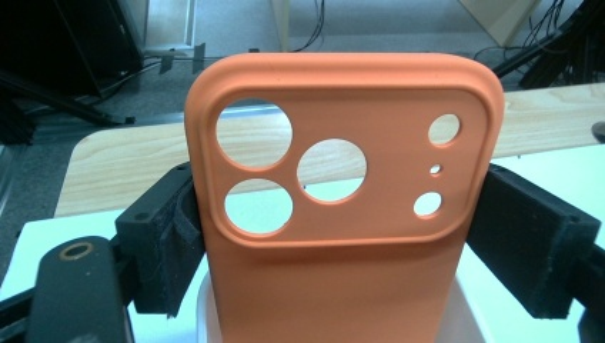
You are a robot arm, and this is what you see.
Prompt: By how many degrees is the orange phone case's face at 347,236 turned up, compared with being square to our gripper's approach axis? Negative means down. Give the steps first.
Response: Normal (right, down, forward): x=0.06, y=0.41, z=-0.91
Fingers: x=0.00, y=-0.30, z=0.95
Result: -7

